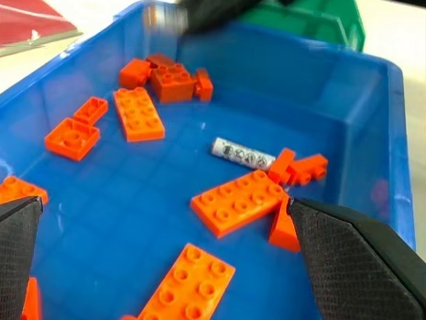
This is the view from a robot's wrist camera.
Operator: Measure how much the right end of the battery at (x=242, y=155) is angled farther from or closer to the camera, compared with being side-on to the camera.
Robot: 5 deg closer.
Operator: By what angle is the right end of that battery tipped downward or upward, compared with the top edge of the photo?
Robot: 19 deg down.
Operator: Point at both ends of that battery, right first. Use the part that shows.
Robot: (x=272, y=165) and (x=212, y=144)
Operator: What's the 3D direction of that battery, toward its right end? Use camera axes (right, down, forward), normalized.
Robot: x=0.93, y=0.34, z=-0.16
